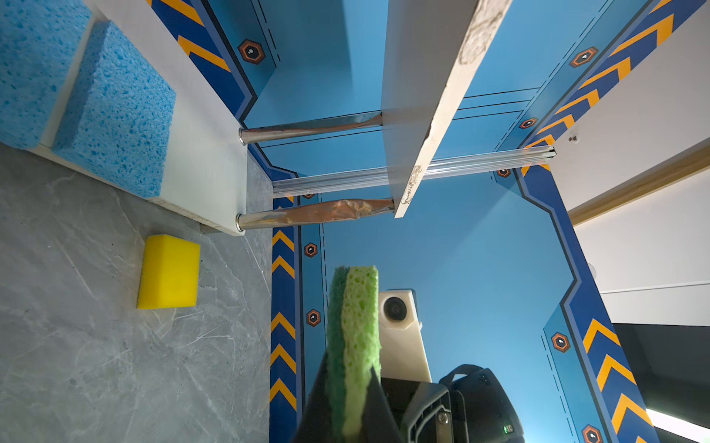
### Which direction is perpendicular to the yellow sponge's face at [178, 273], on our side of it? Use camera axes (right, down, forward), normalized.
(0.99, -0.12, -0.07)

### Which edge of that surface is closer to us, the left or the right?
left

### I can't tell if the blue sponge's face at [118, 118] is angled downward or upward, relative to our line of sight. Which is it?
up

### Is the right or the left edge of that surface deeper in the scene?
right

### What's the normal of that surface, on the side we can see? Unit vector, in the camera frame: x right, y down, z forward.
(0.99, -0.10, -0.04)

